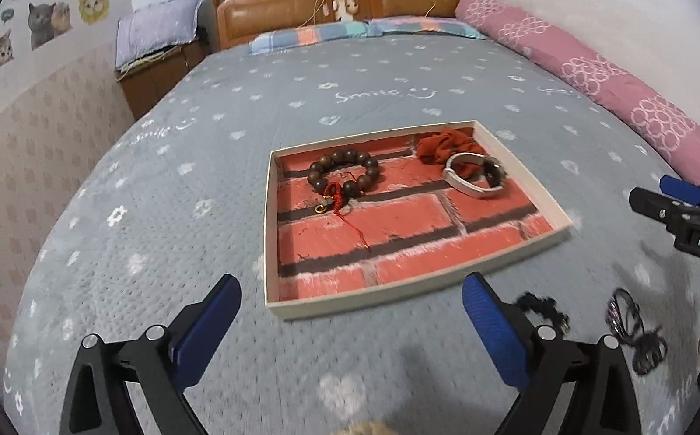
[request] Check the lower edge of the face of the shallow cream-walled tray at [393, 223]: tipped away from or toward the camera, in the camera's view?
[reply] Toward.
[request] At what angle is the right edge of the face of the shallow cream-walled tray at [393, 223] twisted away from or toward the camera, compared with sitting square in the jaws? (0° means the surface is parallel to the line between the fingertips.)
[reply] 6° toward.
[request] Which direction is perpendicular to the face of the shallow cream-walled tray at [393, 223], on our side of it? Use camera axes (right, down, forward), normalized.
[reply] (-0.08, -0.67, -0.74)
